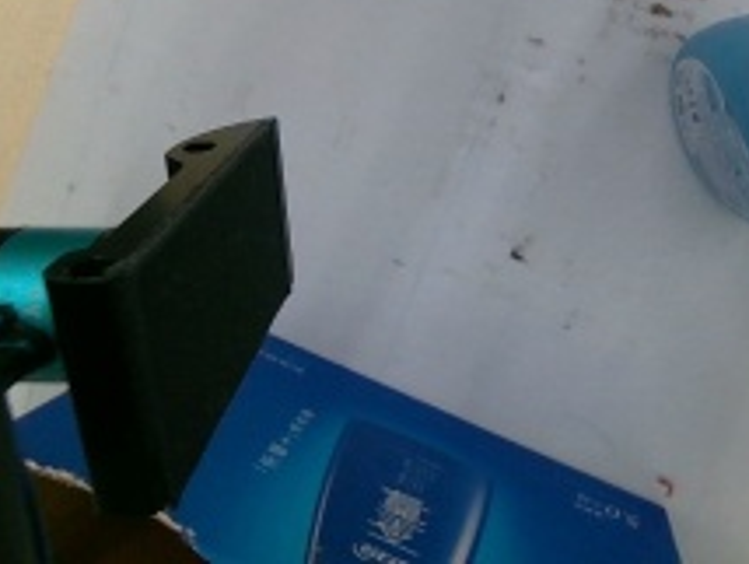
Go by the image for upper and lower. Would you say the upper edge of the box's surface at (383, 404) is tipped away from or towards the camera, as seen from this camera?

away

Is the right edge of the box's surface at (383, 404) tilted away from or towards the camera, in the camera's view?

away

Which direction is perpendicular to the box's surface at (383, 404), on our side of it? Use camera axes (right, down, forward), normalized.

(0.36, -0.89, -0.28)

